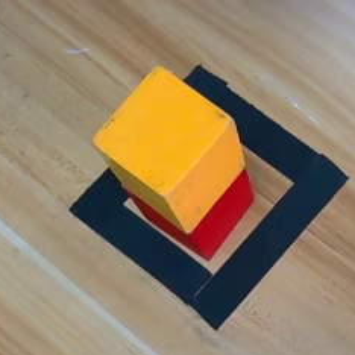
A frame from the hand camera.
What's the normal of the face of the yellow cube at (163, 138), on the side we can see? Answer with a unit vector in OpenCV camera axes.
x=-0.21, y=-0.43, z=-0.88
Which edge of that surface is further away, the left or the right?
the left edge
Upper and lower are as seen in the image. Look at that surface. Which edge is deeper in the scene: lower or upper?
the upper edge
